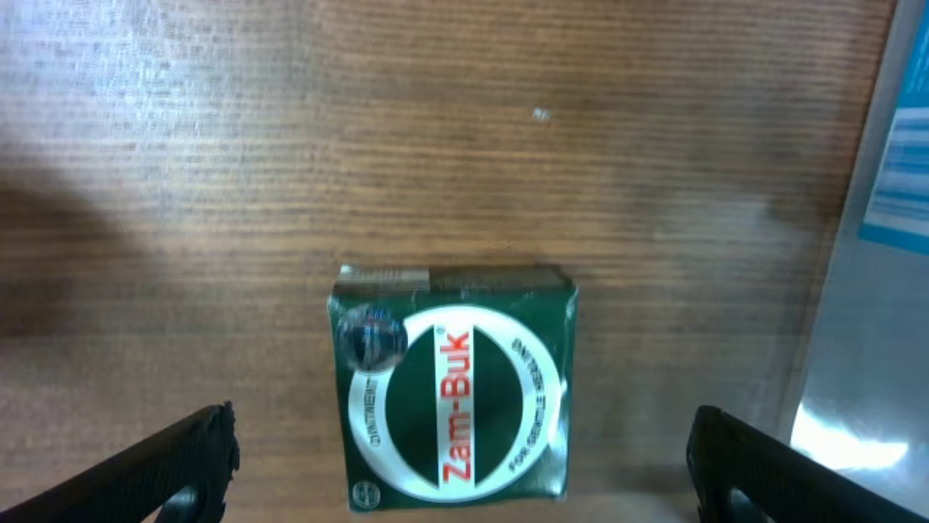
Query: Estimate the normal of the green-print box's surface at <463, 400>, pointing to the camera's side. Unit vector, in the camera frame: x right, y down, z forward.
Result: [0.09, 0.23, -0.97]
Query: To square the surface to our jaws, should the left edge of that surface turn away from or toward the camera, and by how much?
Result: Turn it 5 degrees away from the camera
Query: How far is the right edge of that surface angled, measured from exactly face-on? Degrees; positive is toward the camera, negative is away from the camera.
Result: -6
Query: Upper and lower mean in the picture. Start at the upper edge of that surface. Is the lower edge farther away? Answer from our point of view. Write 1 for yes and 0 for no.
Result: 1
